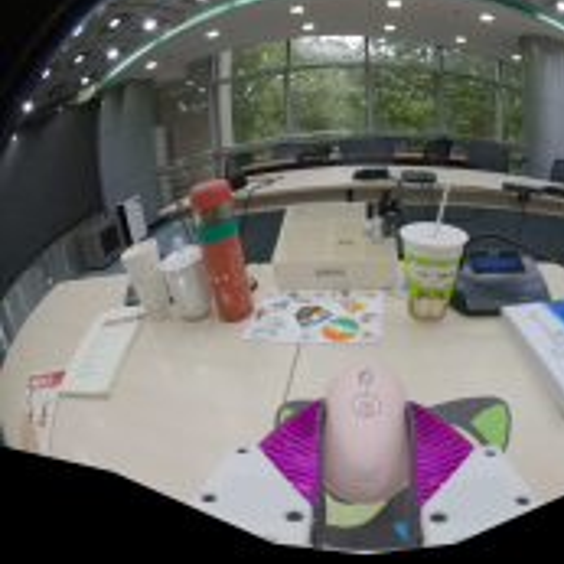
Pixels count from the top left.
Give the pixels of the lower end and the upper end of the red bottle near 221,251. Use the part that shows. 240,319 and 208,182
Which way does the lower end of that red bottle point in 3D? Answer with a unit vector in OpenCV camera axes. x=0.18, y=0.89, z=0.41
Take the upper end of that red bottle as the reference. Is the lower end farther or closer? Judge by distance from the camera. farther
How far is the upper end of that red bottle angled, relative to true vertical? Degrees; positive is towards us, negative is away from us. -3
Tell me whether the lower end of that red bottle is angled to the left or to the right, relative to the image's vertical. right
